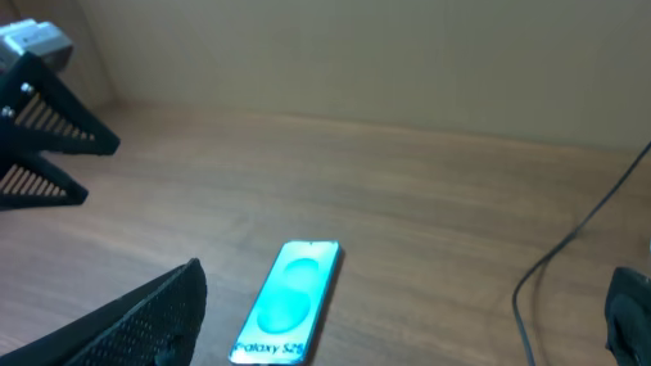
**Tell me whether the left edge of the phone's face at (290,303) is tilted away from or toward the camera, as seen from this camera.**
away

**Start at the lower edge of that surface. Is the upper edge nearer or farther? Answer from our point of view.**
farther

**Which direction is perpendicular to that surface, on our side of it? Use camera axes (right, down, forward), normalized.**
(-0.22, -0.82, -0.53)

